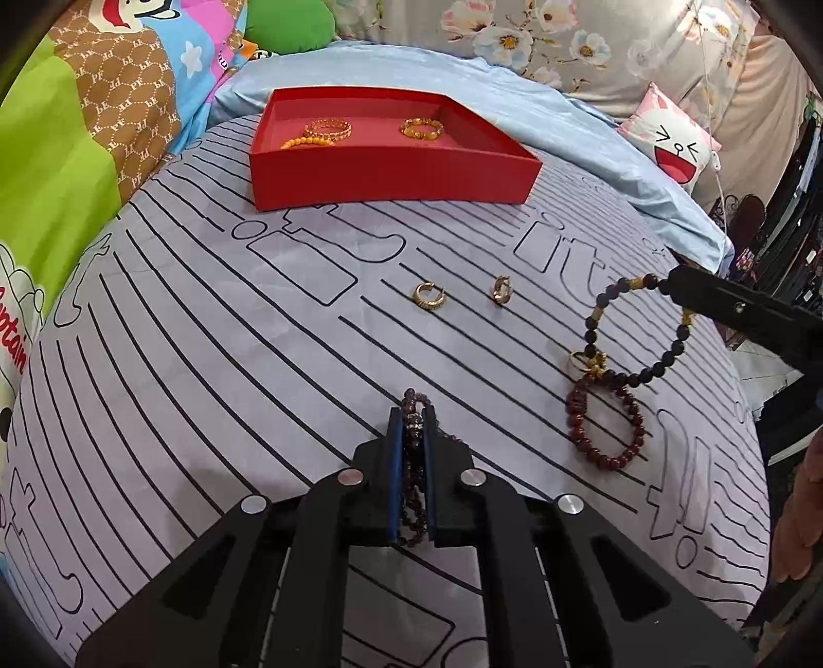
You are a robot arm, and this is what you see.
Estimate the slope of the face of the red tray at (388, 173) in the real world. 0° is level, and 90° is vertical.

89 degrees.

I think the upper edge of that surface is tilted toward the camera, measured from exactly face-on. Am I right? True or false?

True.

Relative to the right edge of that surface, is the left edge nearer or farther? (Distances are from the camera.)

Nearer.

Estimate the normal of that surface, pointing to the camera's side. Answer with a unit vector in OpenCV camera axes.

x=0.29, y=0.83, z=-0.48

